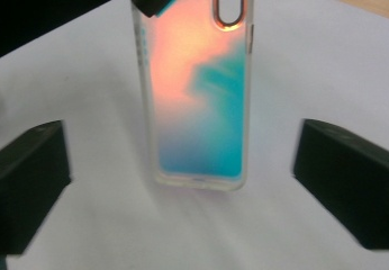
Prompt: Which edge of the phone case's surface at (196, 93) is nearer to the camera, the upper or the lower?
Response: Upper.

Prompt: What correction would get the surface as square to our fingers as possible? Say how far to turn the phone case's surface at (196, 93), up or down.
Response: Turn it 7° up.

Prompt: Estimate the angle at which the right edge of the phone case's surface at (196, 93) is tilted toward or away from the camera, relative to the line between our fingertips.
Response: 16° toward.

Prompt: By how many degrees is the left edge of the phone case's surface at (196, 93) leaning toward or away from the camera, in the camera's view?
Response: 9° away.

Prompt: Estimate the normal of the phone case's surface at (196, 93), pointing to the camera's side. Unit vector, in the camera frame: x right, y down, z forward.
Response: (-0.16, 0.40, -0.90)

